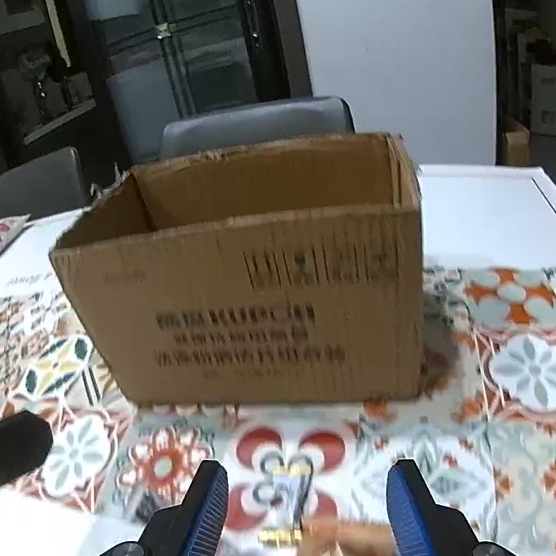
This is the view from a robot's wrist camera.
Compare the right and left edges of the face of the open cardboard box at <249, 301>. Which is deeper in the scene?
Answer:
Left
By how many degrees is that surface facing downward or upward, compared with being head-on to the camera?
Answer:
Down by 40°
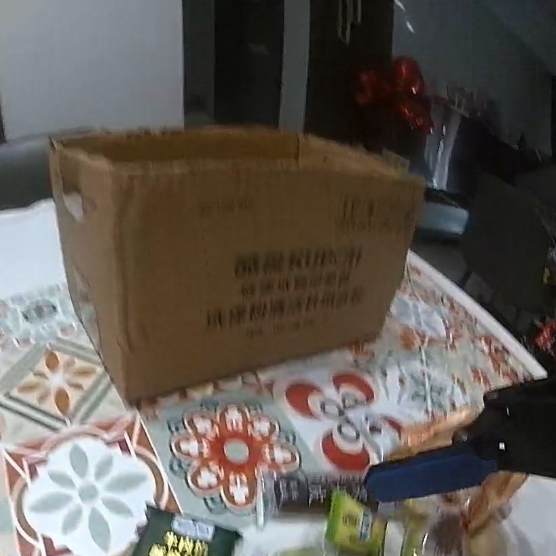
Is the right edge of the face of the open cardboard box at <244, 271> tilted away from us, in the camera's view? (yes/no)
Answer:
Yes
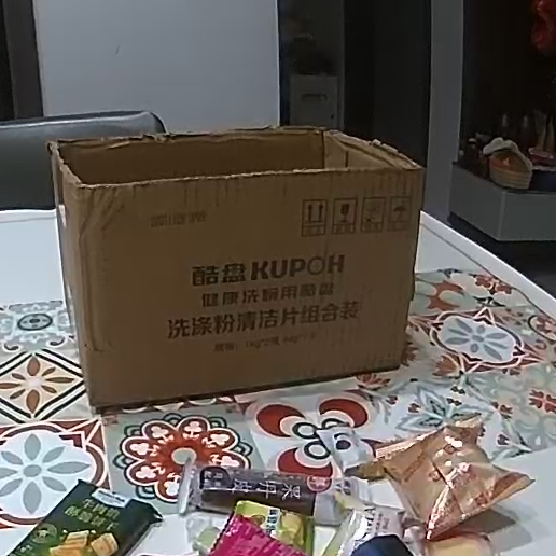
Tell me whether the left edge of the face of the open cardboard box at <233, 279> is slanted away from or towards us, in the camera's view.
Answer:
Towards
